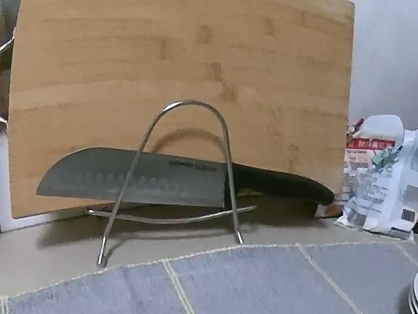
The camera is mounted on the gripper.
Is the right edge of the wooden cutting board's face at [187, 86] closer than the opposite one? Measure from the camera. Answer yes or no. No
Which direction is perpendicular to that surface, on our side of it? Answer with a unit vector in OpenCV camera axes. (0.38, 0.00, -0.92)
